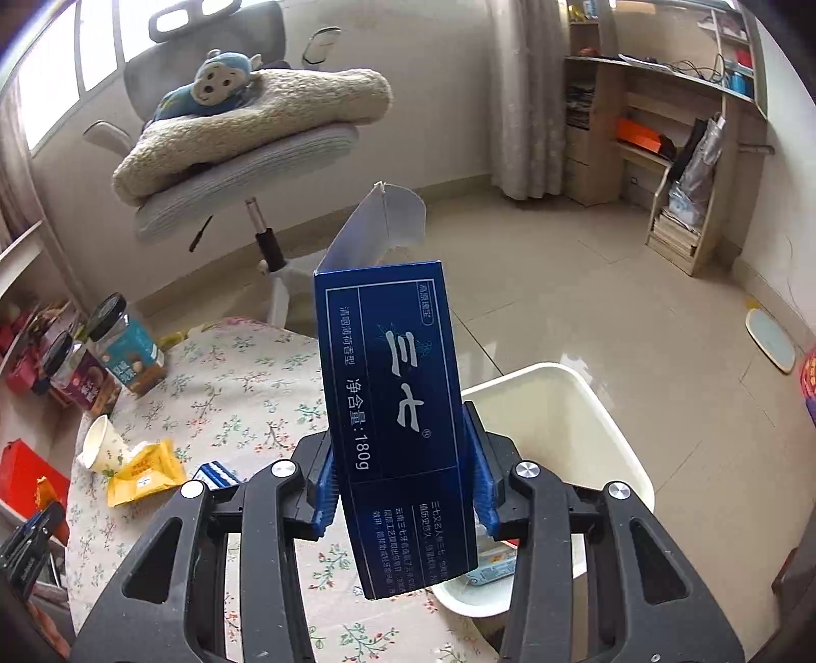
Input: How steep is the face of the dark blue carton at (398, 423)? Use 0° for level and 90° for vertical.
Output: 41 deg
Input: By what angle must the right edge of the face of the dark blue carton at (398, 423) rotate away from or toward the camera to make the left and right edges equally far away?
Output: turn it toward the camera by 5 deg
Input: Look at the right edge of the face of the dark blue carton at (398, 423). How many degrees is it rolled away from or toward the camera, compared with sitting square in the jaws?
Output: away by 7 deg
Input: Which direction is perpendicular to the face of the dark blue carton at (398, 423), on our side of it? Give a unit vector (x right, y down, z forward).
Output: x=0.12, y=-0.13, z=-0.98
